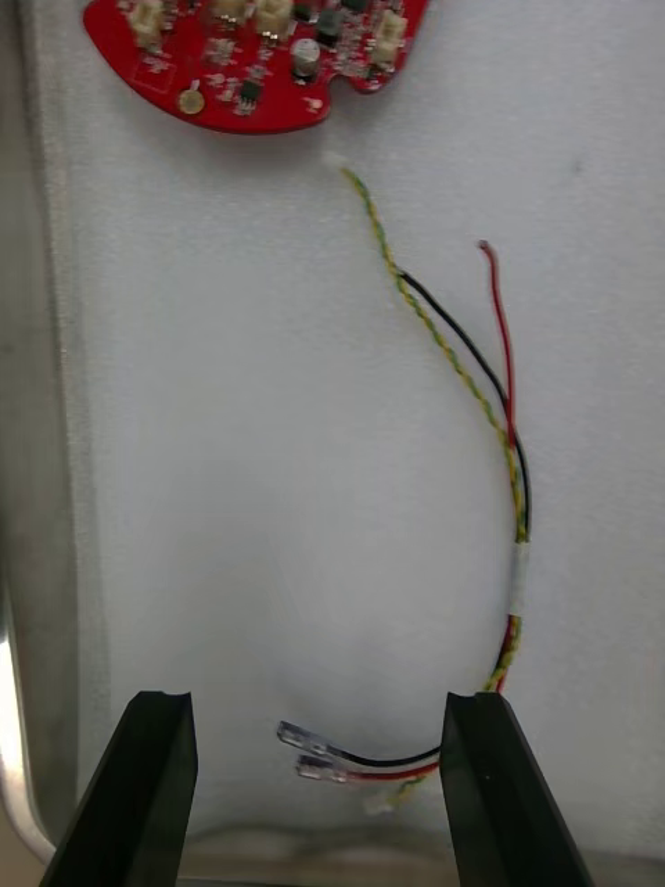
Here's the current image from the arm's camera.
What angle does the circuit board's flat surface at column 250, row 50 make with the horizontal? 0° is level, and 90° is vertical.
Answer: 5°
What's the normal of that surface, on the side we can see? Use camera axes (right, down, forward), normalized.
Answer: (0.04, 0.21, -0.98)
